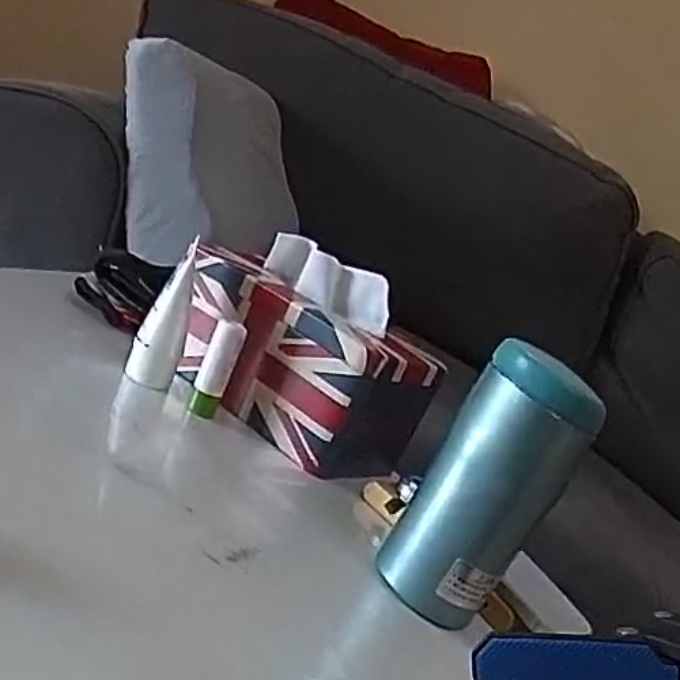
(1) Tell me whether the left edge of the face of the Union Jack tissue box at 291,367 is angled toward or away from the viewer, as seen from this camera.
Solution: Away
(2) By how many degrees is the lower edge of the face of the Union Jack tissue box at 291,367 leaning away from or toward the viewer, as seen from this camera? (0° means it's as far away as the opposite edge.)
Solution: 1° toward
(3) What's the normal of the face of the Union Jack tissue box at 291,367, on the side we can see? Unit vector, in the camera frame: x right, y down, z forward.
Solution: (-0.52, -0.05, -0.86)
